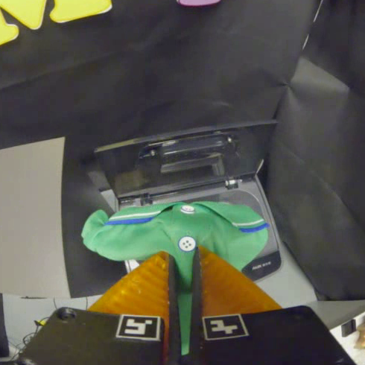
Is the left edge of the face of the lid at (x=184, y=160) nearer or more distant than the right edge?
nearer
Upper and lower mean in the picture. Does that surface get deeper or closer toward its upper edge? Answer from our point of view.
closer
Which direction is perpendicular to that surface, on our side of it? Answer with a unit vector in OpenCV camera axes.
x=0.25, y=0.81, z=-0.53
